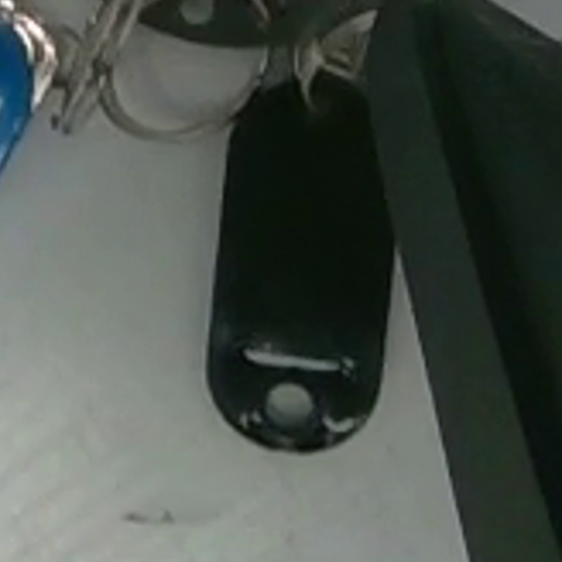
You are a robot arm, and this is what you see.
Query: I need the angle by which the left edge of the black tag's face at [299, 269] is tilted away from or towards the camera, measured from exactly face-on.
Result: Towards by 7 deg
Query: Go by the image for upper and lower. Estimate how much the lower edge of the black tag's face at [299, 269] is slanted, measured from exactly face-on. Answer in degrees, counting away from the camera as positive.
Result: 19
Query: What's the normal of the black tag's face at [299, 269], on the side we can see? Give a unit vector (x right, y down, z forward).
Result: (0.10, 0.33, -0.94)
